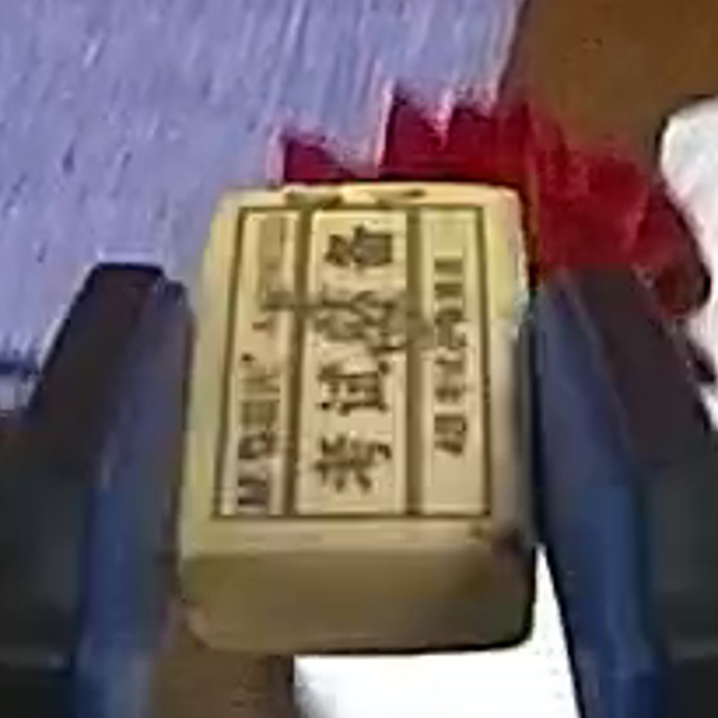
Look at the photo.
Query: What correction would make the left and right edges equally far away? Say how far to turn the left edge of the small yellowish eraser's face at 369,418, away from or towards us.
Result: Turn it 7 deg towards us
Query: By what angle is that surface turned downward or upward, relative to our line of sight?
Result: 47 deg upward
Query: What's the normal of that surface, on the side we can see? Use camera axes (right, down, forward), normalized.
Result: (-0.08, -0.75, -0.66)
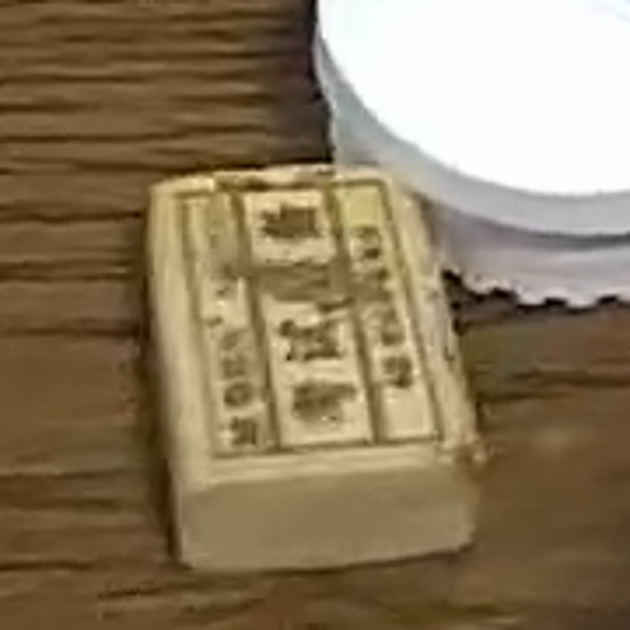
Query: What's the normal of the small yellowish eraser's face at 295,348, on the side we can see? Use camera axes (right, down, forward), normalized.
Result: (0.02, -0.65, -0.76)
